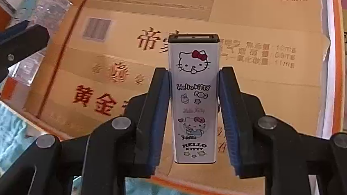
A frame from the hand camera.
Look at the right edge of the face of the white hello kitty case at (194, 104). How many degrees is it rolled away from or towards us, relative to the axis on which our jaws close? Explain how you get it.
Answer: Normal (right, down, forward): [-0.12, 0.30, -0.94]
Line between the fingertips: [1.00, 0.02, -0.08]
Result: 2° towards
